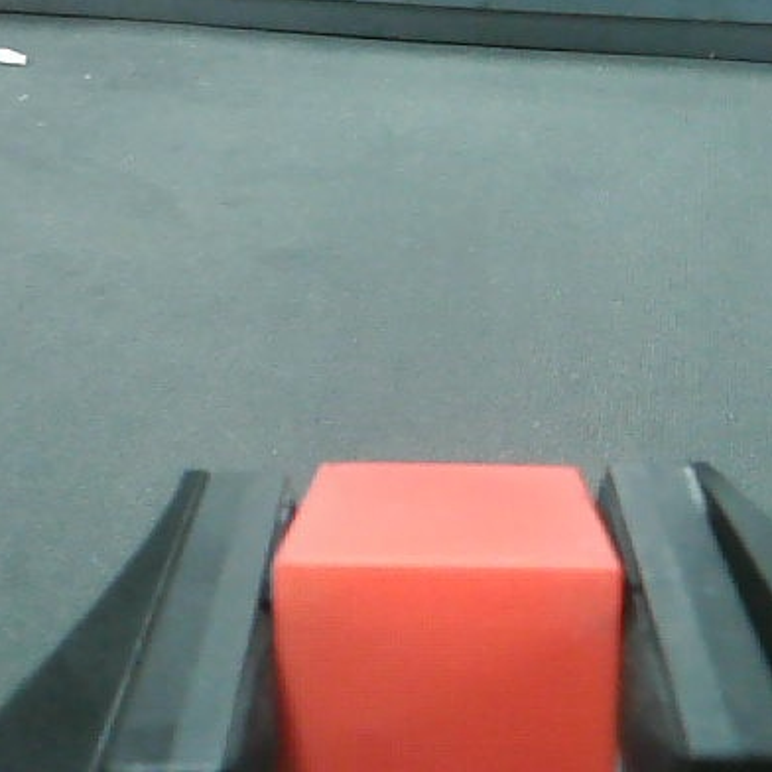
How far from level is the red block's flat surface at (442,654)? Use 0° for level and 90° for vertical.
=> 69 degrees
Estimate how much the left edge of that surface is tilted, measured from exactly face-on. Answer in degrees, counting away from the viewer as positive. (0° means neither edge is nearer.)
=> 1
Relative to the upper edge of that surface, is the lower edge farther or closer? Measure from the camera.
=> Farther
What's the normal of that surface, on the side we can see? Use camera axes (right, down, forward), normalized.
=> x=-0.07, y=0.31, z=-0.95
